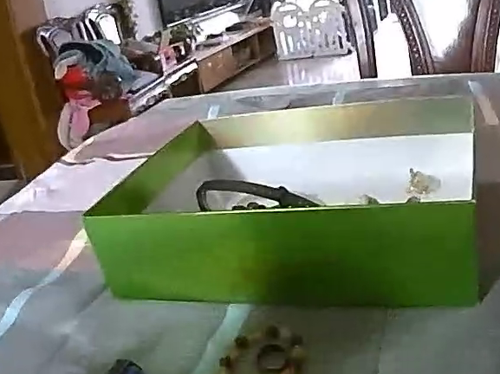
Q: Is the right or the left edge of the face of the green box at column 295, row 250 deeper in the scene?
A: The left edge.
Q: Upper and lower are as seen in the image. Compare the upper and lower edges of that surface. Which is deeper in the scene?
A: The lower edge.
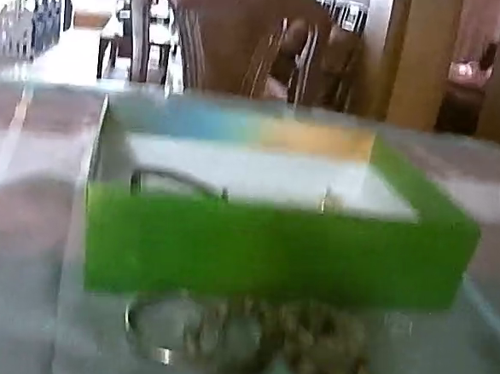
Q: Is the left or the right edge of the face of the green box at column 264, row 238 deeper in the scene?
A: The right edge.
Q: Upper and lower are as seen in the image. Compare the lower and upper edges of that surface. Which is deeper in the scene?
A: The lower edge.
